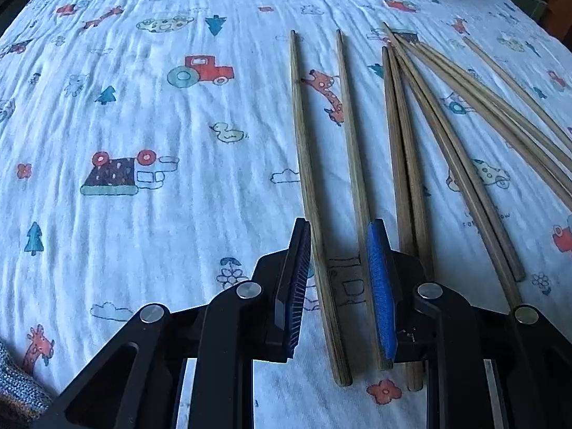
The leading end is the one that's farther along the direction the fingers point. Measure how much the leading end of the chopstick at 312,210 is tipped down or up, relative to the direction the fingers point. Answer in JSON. {"direction": "up", "degrees": 37}
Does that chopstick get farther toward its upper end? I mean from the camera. Yes
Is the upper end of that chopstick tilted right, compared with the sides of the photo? No
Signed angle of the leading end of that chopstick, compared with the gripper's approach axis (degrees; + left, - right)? 12
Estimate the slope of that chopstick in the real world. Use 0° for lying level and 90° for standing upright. 1°
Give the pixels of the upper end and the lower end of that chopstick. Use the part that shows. 290,31 and 342,386
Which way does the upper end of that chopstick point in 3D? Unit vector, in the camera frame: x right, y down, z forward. [-0.08, -0.89, 0.45]
